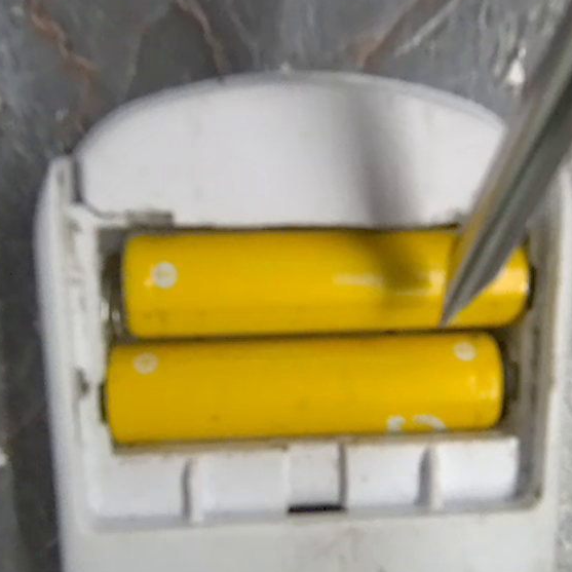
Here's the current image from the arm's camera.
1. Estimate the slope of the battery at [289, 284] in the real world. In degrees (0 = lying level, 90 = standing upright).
1 degree
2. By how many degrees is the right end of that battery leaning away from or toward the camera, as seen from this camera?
away from the camera by 5 degrees
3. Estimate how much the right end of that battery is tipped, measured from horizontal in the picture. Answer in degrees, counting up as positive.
1
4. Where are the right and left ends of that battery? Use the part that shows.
[457, 280] and [120, 287]
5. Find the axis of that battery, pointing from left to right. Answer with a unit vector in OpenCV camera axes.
(1.00, -0.02, 0.07)
